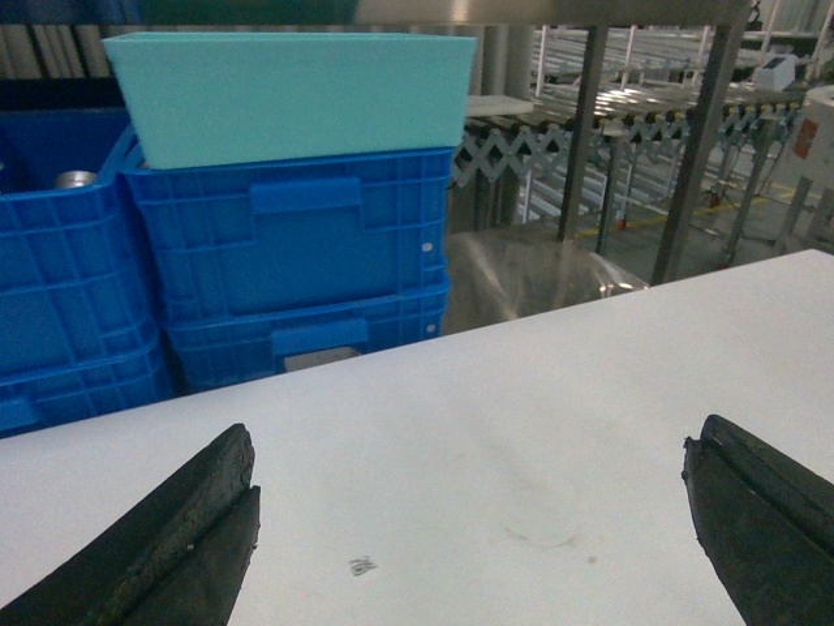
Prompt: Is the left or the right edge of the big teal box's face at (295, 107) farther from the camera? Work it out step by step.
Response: Normal (right, down, forward): [0.36, 0.48, -0.80]
Result: Right

